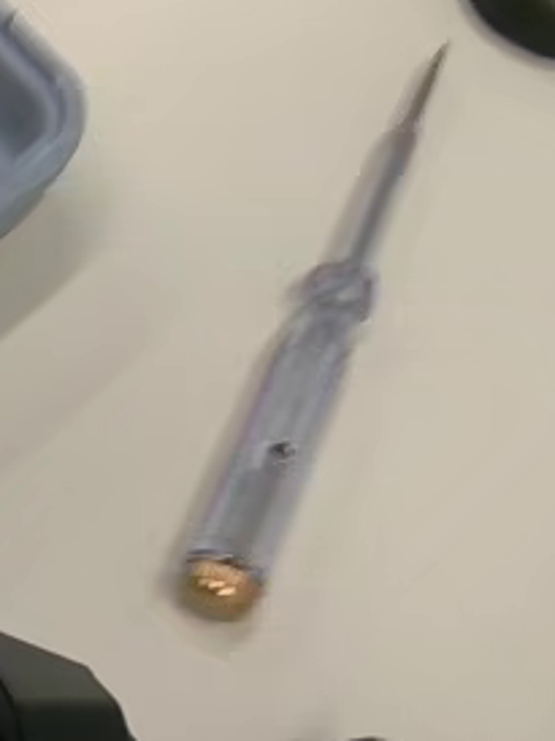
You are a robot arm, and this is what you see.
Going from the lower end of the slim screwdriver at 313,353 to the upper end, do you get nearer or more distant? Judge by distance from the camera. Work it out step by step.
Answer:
Ends: upper 437,45; lower 206,616
Axis, lower to upper (right, down, forward): x=0.27, y=-0.71, z=0.65
Result: more distant
